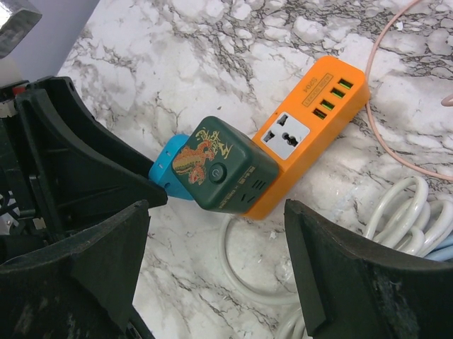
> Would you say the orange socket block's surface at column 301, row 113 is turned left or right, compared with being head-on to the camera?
left
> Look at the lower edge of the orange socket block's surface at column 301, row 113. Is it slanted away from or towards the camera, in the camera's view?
towards
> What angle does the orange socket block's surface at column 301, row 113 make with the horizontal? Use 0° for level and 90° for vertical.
6 degrees
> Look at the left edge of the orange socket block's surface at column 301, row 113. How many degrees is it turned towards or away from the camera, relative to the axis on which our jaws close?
29 degrees away
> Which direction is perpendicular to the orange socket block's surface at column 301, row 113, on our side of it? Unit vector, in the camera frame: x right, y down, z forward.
(-0.51, -0.27, -0.81)
